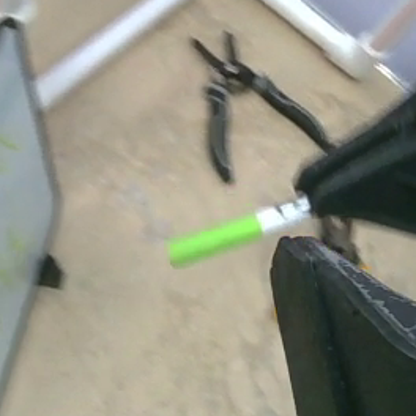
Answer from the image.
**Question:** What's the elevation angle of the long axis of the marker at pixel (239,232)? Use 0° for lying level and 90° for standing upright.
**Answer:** 21 degrees

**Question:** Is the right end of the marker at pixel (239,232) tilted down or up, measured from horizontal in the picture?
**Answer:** Up

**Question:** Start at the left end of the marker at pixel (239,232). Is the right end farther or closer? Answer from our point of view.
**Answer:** Farther

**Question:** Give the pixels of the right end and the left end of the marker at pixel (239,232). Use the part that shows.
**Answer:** (311,208) and (168,256)

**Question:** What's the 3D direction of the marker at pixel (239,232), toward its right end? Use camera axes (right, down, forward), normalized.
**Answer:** [0.94, -0.31, 0.15]

